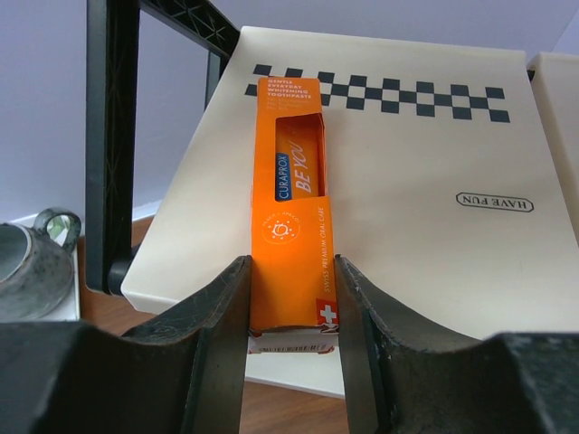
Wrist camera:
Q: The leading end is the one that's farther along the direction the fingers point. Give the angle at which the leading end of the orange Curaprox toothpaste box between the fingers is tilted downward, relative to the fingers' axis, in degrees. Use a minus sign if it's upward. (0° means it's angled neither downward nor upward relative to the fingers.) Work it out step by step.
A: Ends: upper (289, 77); lower (293, 353)
Axis, lower to upper (right, down, forward): [-0.01, -0.78, 0.63]
Fingers: [0.01, -0.76, 0.65]
Result: -2
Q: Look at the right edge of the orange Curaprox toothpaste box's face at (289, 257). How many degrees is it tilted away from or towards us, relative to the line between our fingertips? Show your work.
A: Normal (right, down, forward): [-0.01, -0.57, -0.82]
Line between the fingertips: [1.00, 0.00, -0.02]
Result: 0 degrees
